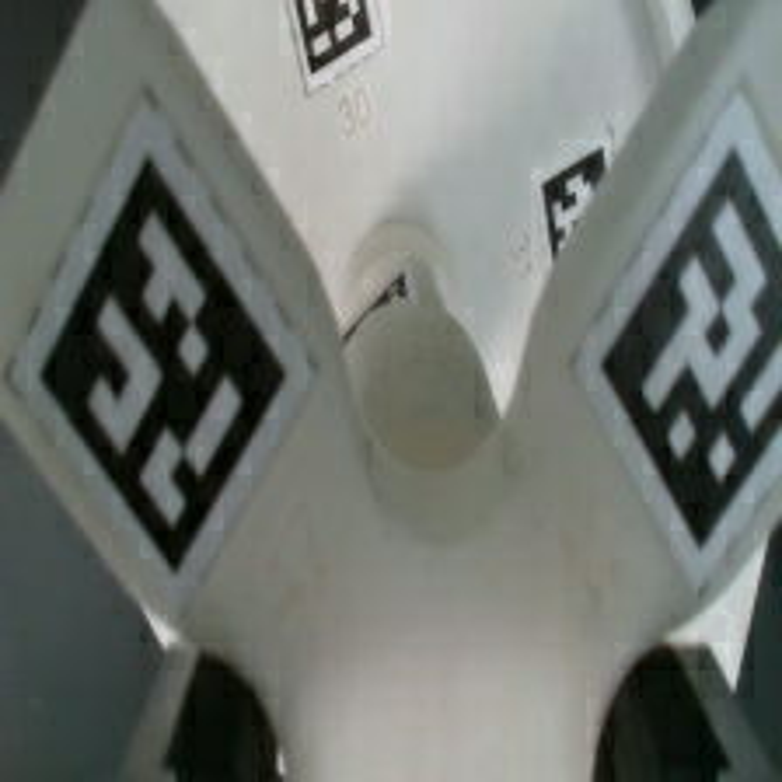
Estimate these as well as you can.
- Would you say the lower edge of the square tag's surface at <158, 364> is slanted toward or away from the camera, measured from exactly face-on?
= Away
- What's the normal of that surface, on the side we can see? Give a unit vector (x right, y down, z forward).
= x=0.11, y=0.38, z=-0.92
